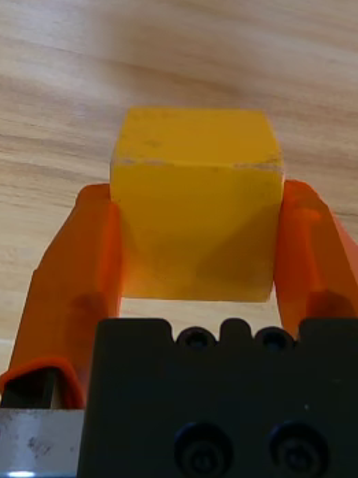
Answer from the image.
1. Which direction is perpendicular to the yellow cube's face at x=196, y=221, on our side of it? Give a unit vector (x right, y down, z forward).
[-0.02, 0.54, -0.84]
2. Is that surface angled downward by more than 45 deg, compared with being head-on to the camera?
Nope
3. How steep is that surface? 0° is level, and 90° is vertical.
7 deg
